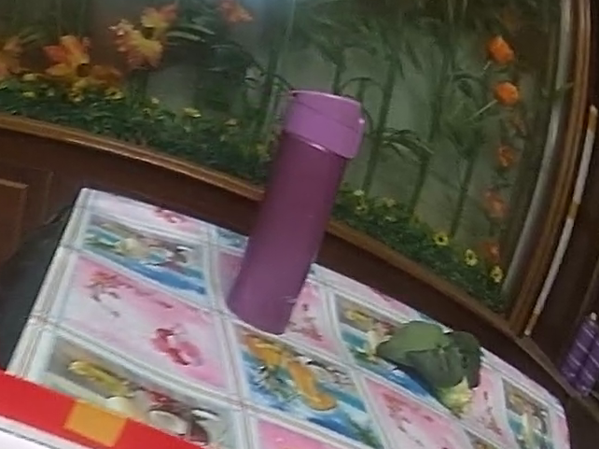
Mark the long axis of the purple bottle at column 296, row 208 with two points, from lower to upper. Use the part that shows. column 256, row 329 and column 325, row 86
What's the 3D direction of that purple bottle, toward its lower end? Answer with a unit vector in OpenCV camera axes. x=-0.35, y=0.92, z=0.15
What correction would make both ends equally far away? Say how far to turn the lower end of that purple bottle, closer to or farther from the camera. Turn it closer to the camera by 8 degrees.
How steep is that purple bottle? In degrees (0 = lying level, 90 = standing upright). 85 degrees.
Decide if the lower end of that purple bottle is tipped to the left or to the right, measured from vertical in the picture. Left.
